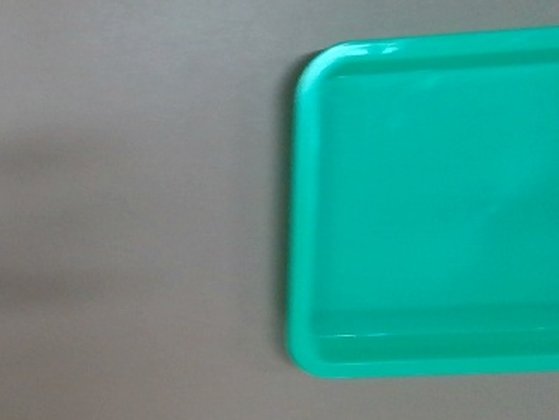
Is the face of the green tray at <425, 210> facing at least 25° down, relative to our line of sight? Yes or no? No.
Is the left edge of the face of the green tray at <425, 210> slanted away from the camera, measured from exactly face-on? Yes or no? No.
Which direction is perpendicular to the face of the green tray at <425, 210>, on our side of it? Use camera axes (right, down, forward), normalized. x=0.26, y=0.20, z=-0.94
